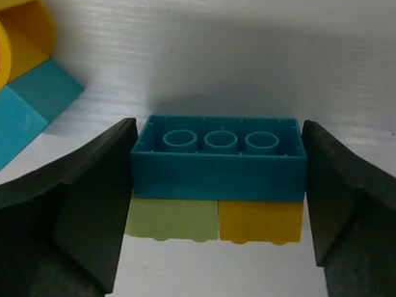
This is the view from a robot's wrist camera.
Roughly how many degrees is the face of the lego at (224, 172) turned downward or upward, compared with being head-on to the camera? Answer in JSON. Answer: {"direction": "down", "degrees": 32}
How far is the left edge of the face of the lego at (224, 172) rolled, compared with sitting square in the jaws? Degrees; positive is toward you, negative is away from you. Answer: -2
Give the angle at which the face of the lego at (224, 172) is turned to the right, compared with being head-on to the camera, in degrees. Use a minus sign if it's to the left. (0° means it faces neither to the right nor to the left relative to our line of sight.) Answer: -4
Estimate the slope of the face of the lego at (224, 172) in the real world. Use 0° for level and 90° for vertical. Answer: 2°
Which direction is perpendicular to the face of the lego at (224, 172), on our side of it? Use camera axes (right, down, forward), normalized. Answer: (-0.12, 0.47, -0.87)
